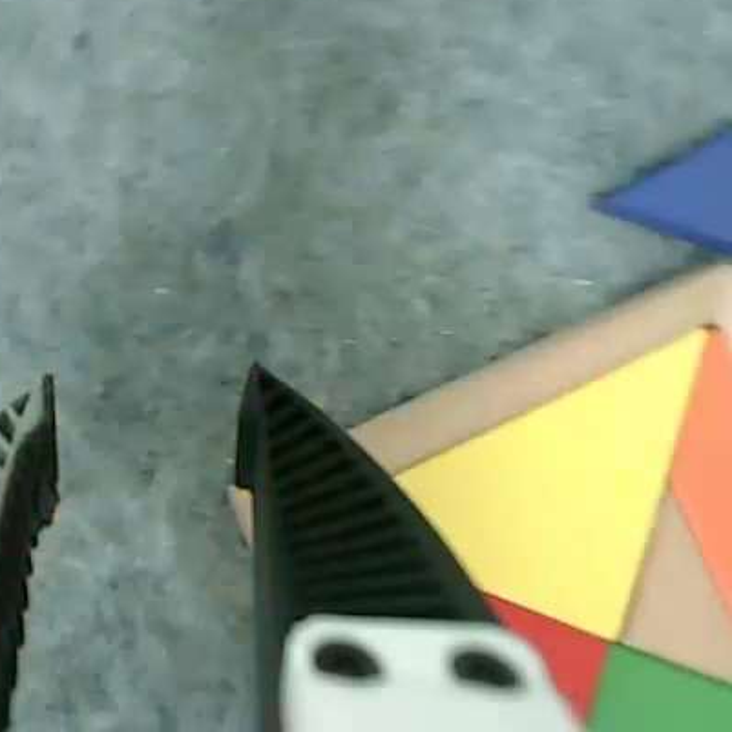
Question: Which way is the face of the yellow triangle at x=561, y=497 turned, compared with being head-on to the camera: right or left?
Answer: Right

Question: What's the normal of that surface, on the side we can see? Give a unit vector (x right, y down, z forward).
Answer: x=0.33, y=-0.02, z=-0.94

